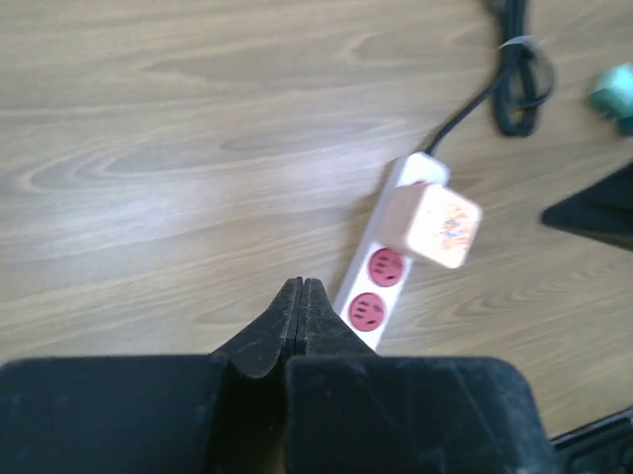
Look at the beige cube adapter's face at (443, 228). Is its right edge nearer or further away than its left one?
Further away

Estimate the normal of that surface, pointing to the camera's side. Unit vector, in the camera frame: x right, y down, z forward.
(0.28, 0.07, -0.96)

